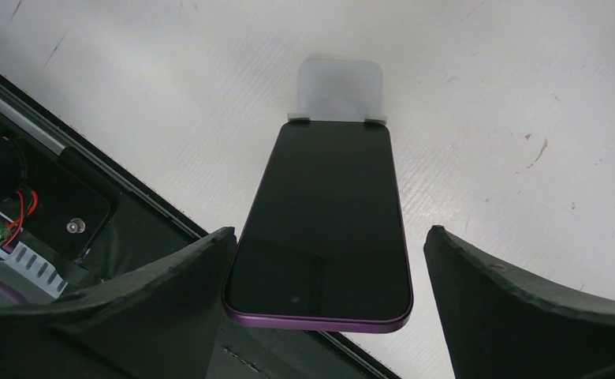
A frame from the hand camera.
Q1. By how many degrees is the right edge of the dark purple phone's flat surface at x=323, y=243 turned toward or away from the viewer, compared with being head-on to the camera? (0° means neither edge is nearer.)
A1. toward the viewer by 1°

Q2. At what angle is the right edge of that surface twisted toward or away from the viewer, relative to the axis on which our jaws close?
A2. away from the viewer by 1°

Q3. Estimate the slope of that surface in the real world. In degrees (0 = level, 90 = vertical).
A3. 61°

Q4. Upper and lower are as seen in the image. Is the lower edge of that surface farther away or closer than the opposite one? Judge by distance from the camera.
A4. closer

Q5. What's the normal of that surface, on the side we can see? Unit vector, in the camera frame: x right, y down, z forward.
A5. (-0.03, -0.79, -0.61)

